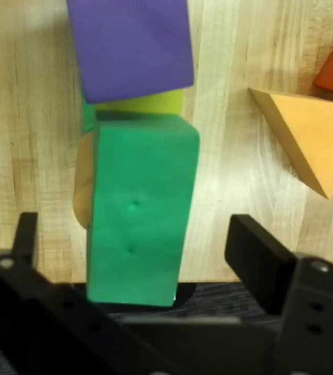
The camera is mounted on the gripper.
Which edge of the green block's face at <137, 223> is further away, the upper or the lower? Lower.
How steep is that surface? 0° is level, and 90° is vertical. 2°.
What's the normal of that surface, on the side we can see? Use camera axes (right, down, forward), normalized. x=0.17, y=0.35, z=-0.92
